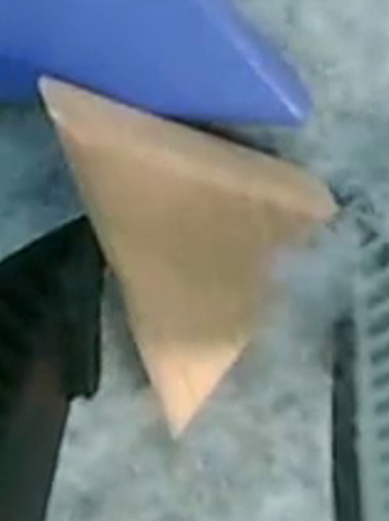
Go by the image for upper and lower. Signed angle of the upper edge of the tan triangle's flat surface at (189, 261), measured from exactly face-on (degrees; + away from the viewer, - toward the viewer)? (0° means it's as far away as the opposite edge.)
-35
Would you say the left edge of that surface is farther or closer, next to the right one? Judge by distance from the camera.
closer
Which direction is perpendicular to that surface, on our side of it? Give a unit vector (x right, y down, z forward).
x=0.15, y=0.57, z=-0.81
